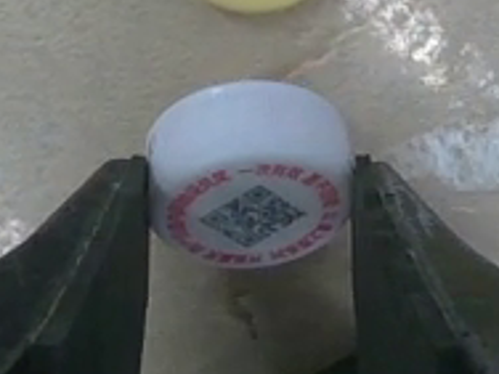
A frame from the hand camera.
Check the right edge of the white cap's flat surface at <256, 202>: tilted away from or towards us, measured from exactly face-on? away from us
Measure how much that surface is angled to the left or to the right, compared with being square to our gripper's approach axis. to the right by 7°
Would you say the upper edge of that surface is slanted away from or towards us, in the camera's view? towards us
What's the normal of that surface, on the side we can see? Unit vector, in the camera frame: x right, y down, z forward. (0.11, 0.80, -0.59)
